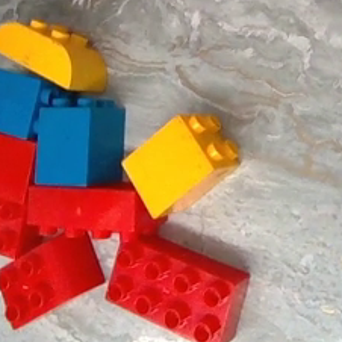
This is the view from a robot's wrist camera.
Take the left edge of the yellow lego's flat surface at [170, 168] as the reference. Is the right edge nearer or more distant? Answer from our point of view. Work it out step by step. Normal (right, down, forward): x=-0.47, y=0.06, z=-0.88
Result: Nearer.
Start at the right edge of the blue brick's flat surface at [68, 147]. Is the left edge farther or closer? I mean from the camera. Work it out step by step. Normal (right, down, forward): x=-0.49, y=0.06, z=-0.87
Result: Farther.
